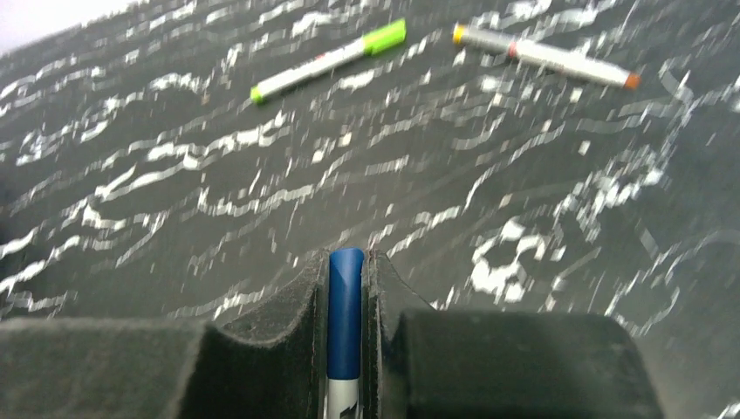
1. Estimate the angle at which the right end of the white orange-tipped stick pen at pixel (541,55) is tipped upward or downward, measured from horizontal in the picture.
downward by 16°
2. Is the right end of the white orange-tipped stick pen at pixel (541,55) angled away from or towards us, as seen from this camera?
towards us
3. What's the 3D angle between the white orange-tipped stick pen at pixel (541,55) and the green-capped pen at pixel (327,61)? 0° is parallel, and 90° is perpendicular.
69°
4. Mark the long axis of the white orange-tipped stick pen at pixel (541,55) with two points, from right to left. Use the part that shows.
(639,83) and (454,30)
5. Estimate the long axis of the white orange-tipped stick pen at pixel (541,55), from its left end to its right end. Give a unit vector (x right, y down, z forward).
[0.73, 0.47, -0.50]
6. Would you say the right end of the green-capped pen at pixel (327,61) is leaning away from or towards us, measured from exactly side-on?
away from us
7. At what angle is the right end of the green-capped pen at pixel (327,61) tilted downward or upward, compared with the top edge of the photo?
upward by 23°
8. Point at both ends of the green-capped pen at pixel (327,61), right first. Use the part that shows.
(406,27) and (250,95)
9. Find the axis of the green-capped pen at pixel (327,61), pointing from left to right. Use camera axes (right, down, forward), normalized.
[0.88, -0.45, 0.15]
